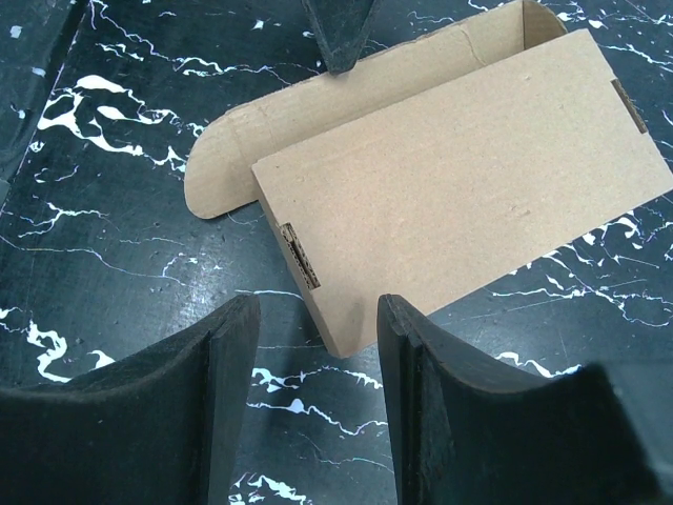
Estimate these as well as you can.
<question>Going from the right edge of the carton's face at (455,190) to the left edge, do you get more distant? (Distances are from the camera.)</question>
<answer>No.</answer>
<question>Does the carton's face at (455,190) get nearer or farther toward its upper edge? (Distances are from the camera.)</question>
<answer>Farther.</answer>
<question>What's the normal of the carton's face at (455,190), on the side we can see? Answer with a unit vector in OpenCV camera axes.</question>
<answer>(0.09, -0.17, -0.98)</answer>
